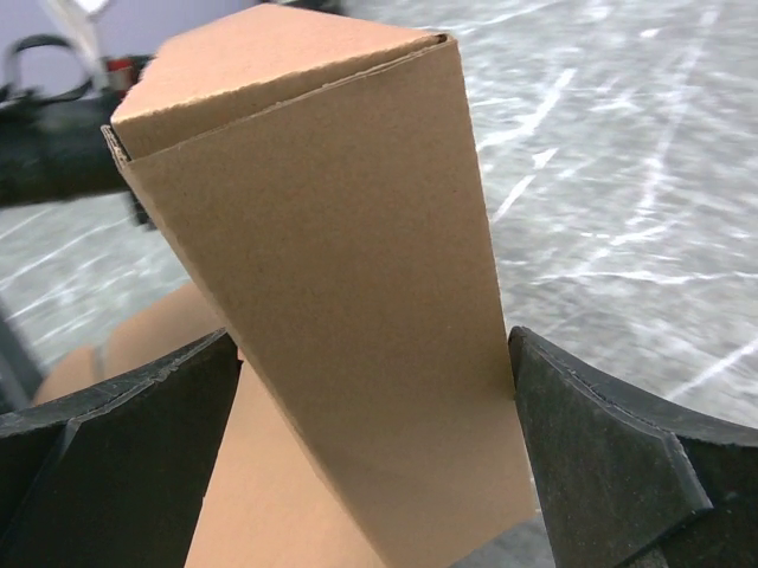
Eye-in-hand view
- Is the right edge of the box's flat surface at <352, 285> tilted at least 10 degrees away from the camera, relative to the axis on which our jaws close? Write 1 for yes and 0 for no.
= 1
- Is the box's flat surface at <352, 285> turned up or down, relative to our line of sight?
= down
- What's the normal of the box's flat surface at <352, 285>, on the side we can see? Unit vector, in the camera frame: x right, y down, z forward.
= [0.29, 0.48, -0.83]
